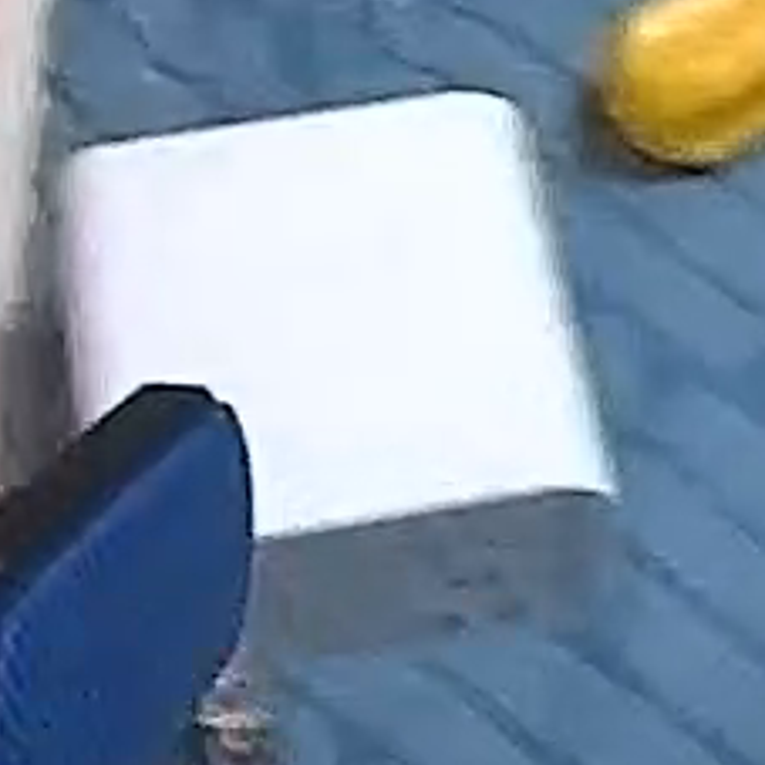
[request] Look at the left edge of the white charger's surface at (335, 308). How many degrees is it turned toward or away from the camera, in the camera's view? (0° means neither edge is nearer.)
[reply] 6° away
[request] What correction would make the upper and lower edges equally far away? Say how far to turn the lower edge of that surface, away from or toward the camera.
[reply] Turn it 37° away from the camera
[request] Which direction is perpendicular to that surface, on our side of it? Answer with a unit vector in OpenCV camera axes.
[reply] x=-0.07, y=-0.57, z=-0.82
